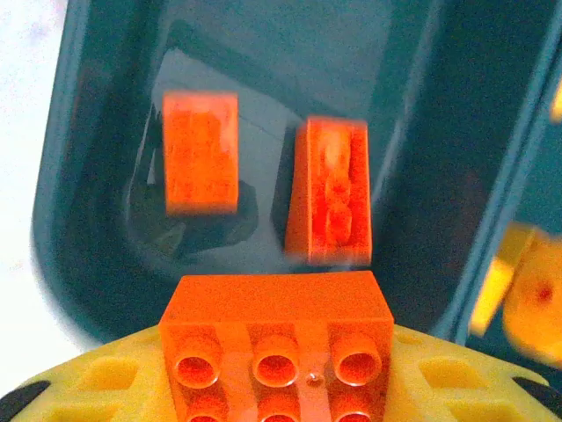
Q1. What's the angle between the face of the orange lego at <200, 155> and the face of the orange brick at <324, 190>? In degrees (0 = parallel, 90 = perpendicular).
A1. 15 degrees

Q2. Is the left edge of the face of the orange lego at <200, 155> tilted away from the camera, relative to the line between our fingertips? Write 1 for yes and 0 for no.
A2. 0

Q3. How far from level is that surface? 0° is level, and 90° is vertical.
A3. 2 degrees

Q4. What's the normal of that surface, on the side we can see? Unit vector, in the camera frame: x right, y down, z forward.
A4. (0.28, 0.16, -0.95)

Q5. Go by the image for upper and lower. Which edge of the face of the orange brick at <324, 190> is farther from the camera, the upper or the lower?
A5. the upper edge

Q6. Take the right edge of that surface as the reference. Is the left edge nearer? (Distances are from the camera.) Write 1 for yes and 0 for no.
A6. 1

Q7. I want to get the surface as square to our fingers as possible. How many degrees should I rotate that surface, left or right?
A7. turn it left by 17 degrees

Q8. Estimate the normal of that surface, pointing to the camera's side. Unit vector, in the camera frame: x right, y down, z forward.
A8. (0.26, -0.09, -0.96)

